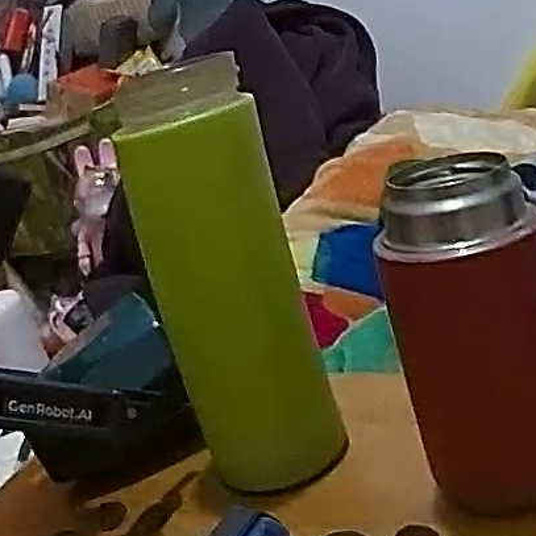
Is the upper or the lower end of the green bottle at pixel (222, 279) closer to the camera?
upper
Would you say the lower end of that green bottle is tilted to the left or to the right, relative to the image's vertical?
right
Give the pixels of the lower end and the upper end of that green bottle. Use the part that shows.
(299, 484) and (163, 69)
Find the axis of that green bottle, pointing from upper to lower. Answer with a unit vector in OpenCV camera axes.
(0.29, 0.91, 0.29)
